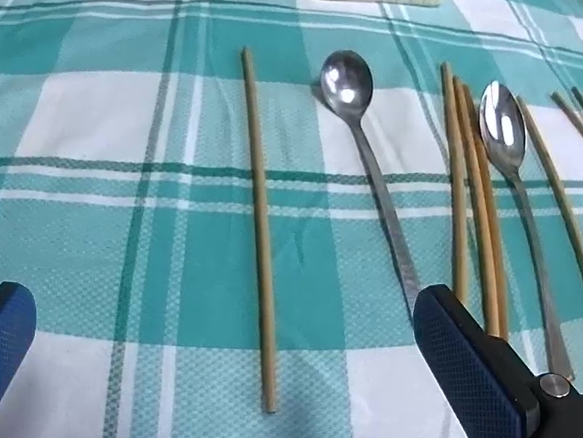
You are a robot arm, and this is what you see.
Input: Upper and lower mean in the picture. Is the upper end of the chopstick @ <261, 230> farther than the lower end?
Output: Yes.
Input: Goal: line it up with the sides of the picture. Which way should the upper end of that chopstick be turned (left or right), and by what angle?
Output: Turn it right by 4 degrees.
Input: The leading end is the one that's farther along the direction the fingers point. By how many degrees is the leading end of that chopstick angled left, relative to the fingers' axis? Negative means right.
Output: 0
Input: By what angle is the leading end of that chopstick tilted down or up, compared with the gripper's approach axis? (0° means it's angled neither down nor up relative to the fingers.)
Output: Up by 33 degrees.
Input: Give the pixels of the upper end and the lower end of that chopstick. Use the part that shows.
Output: <247, 47> and <271, 412>
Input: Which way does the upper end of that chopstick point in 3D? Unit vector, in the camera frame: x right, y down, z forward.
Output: x=-0.10, y=-0.83, z=0.55
